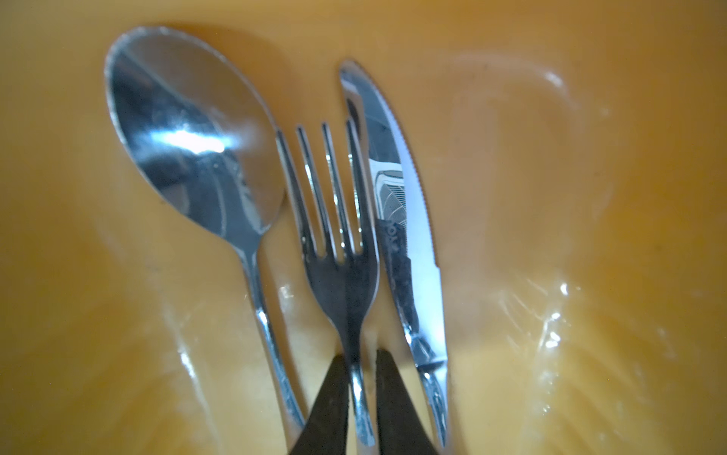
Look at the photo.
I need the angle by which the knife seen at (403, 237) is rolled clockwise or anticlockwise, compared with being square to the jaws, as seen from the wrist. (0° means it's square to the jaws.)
Anticlockwise by 16°
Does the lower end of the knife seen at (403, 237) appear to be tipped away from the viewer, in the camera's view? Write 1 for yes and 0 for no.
1
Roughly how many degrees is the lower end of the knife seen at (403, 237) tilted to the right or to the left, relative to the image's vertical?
Right by 13°
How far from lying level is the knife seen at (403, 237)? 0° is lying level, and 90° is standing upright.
1°
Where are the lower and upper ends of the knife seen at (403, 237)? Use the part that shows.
(451, 448) and (362, 55)
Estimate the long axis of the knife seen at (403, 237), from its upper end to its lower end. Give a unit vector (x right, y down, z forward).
[0.27, 0.88, 0.38]
